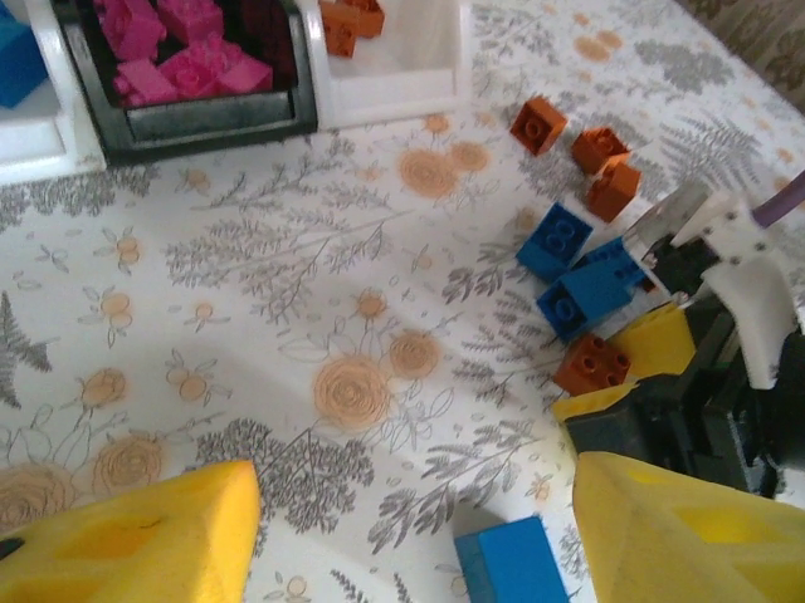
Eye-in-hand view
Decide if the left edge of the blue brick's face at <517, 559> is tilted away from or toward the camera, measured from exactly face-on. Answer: toward the camera
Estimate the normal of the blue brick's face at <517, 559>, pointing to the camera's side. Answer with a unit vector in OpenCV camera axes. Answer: [0.24, -0.51, -0.82]
